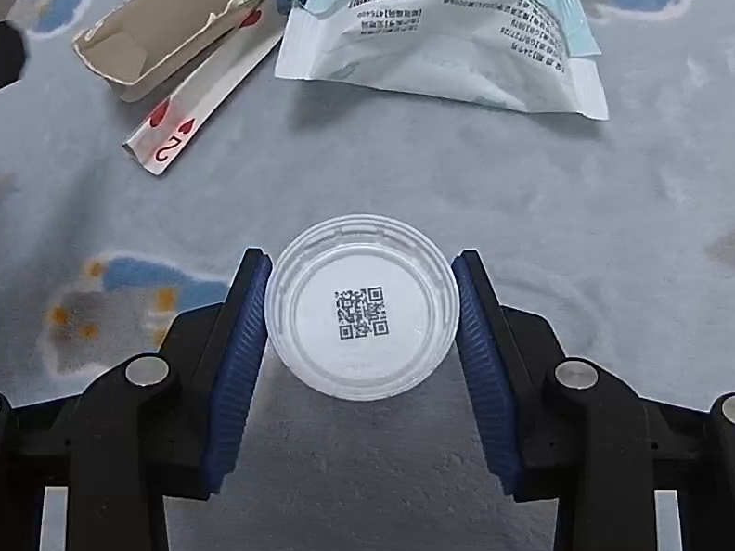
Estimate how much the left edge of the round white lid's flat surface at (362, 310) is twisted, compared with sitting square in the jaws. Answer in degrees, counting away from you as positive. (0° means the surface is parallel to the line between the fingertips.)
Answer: 4
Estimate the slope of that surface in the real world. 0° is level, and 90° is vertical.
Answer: 10 deg
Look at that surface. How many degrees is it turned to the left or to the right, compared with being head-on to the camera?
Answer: left by 4 deg
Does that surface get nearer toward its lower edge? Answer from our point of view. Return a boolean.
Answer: true
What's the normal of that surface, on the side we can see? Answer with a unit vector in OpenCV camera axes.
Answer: (-0.05, -0.27, -0.96)
